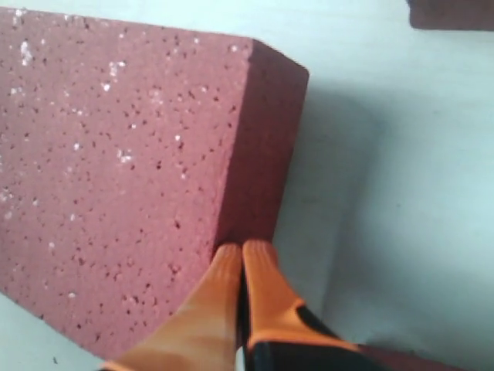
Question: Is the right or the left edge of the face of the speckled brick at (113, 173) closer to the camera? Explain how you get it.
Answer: Normal (right, down, forward): [-0.44, 0.03, -0.90]
Result: right

